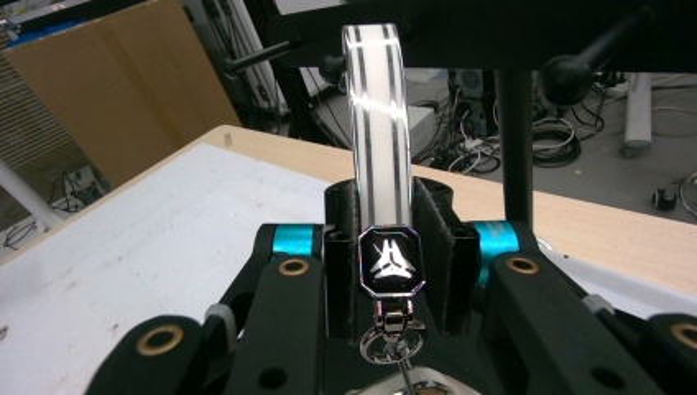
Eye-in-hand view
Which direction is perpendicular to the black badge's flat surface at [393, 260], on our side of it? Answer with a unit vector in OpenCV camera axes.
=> (0.02, -0.41, -0.91)
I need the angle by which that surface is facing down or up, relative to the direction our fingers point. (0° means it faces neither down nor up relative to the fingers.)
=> Up by 42 deg.
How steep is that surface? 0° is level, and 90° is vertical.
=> 32 deg.
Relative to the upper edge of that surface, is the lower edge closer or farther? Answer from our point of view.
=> Closer.
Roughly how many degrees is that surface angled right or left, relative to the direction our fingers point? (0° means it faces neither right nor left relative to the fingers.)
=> Right by 1 deg.
